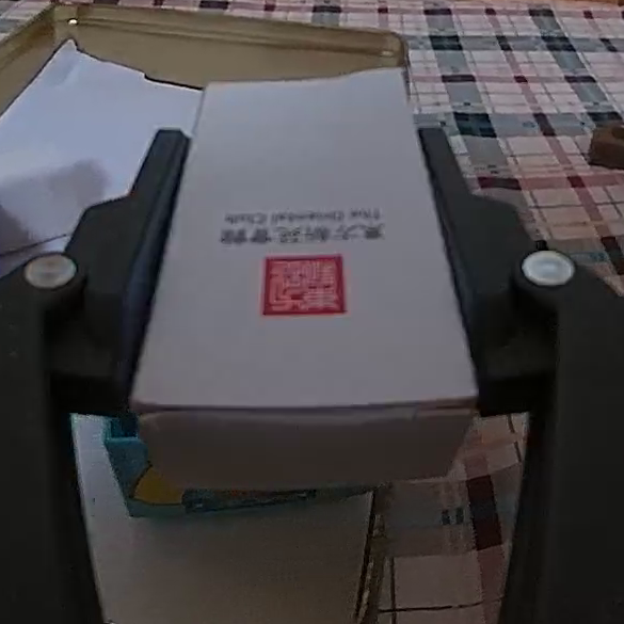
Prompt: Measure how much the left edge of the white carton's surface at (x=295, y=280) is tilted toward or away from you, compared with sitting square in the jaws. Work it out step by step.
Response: Normal (right, down, forward): (-0.05, -0.62, -0.78)
Line between the fingertips: (1.00, -0.01, 0.03)
Result: away from me by 4°

